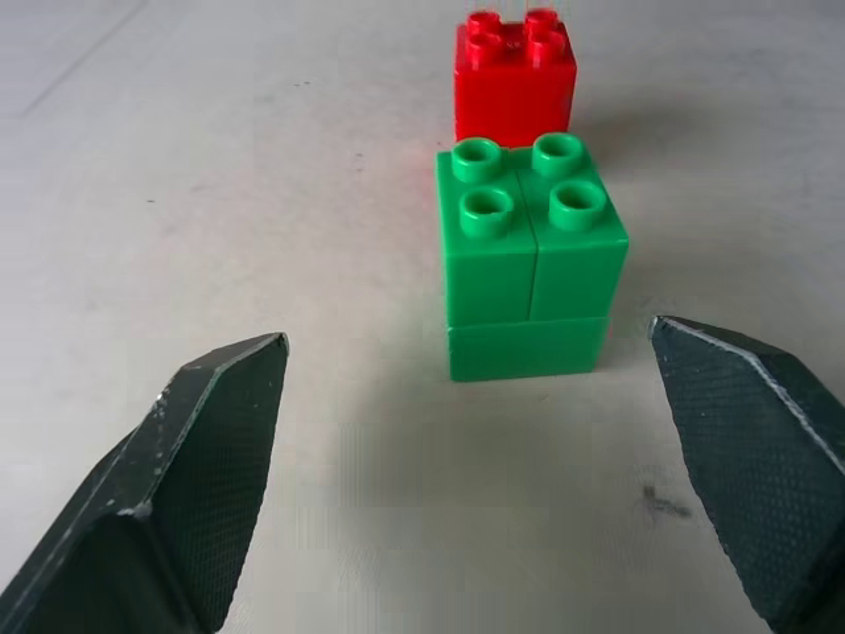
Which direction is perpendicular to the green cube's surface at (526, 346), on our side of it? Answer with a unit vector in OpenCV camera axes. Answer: [0.01, 0.72, -0.70]
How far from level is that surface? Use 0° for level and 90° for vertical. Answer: 87 deg
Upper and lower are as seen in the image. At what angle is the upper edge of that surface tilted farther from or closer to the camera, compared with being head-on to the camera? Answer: Closer by 50 deg
